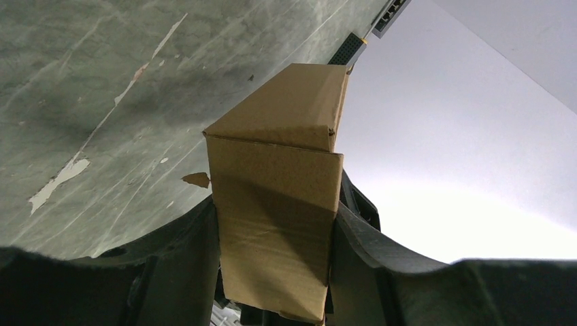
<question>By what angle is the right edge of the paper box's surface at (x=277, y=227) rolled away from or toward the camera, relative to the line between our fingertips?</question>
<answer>11 degrees toward.</answer>
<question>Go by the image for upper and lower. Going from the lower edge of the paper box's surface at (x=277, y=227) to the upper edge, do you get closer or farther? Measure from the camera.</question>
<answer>Closer.</answer>
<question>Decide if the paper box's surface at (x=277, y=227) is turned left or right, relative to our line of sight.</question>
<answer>Left.</answer>
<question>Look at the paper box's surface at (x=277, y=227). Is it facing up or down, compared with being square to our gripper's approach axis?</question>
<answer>Up.</answer>
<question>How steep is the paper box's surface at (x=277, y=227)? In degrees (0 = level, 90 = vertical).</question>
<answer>82 degrees.</answer>
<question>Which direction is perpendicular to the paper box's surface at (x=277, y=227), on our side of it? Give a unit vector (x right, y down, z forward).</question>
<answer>(-0.20, 0.38, -0.90)</answer>
